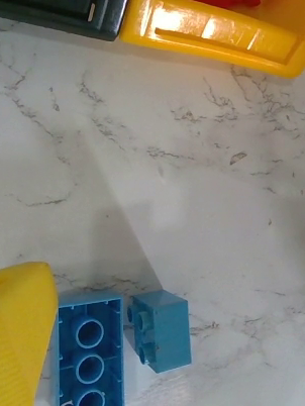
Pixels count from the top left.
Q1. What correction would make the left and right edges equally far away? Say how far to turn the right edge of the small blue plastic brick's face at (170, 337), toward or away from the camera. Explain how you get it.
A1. Normal (right, down, forward): [0.37, -0.01, -0.93]
Result: Turn it 25 degrees toward the camera

